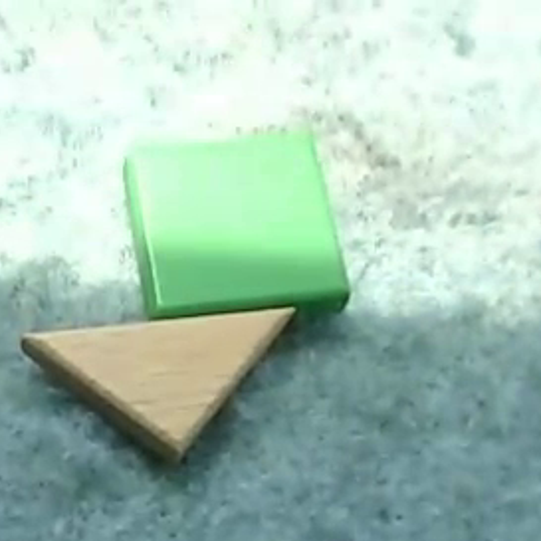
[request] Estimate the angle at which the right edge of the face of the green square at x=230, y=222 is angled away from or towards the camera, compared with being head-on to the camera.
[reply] 11° away.
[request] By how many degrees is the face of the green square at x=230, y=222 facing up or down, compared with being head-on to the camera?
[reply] 33° up.
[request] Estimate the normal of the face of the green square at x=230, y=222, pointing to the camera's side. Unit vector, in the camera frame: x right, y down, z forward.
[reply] x=0.20, y=-0.49, z=-0.85
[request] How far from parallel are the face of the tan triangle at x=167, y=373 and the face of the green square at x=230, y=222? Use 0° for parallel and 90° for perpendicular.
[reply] 1°.
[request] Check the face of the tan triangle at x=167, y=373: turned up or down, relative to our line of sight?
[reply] Up.
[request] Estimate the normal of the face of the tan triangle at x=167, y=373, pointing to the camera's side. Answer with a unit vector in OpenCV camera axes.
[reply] x=0.22, y=-0.50, z=-0.84
